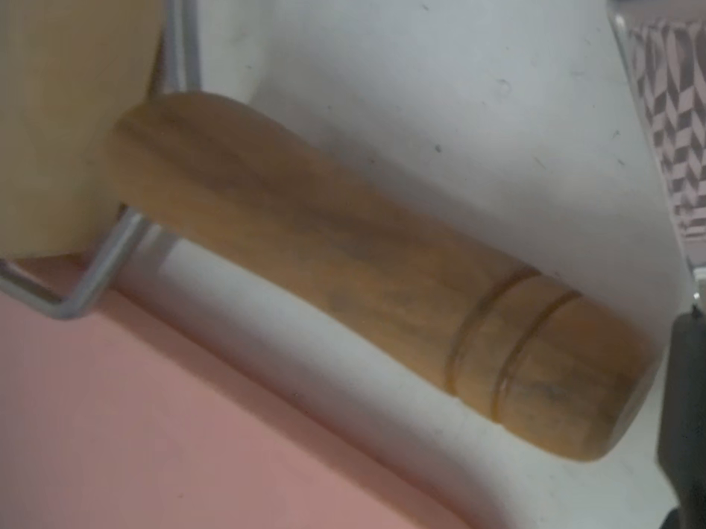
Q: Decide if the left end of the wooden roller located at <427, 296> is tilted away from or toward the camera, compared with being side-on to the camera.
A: away
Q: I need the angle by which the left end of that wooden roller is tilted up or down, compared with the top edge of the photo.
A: up by 31°
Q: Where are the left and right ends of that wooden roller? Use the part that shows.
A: <124, 115> and <630, 419>
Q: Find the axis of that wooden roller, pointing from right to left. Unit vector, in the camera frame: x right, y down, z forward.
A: (-0.67, -0.49, 0.55)
